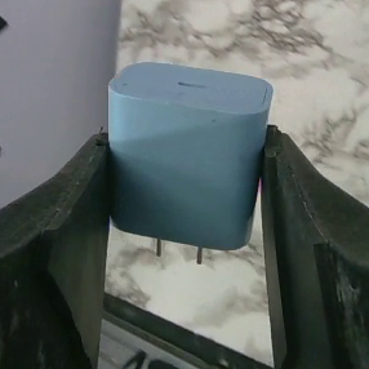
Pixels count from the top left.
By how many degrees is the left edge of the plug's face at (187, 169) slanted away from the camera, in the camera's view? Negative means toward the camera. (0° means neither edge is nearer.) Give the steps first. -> Normal (right, down, forward): x=-0.15, y=0.51, z=-0.85
Result: 9
